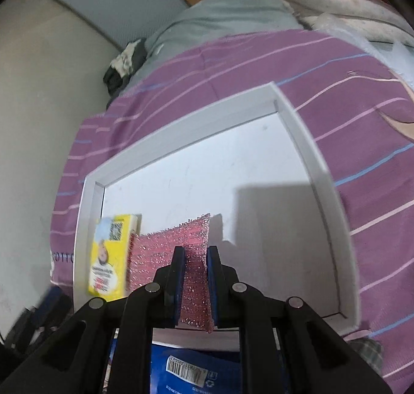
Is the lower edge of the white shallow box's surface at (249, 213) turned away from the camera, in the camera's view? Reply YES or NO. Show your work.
Normal (right, down, forward): (-0.44, -0.36, -0.82)
Result: NO
